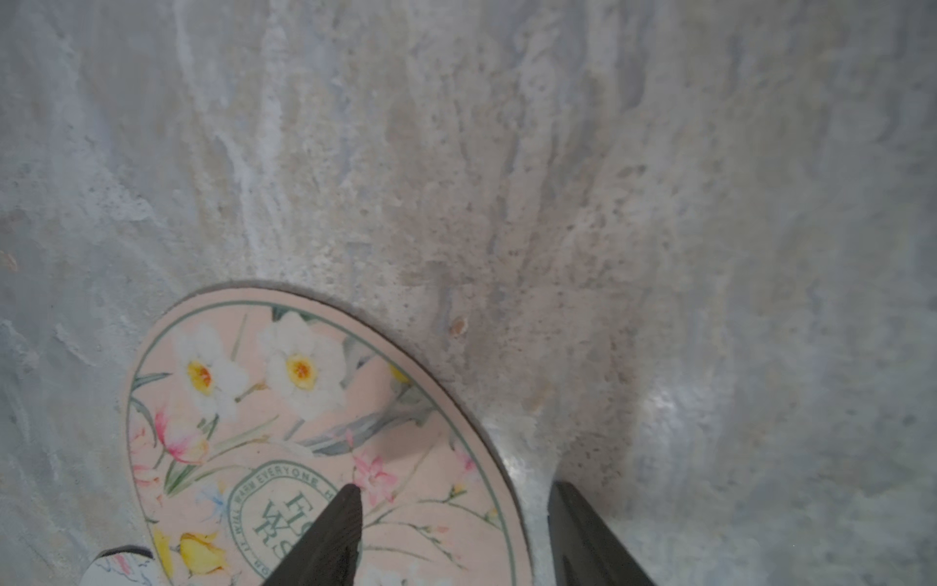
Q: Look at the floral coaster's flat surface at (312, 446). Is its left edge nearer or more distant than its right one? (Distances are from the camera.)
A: More distant.
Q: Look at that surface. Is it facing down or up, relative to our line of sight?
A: Down.
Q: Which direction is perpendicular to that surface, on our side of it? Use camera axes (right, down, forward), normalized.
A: [-0.23, 0.19, -0.95]
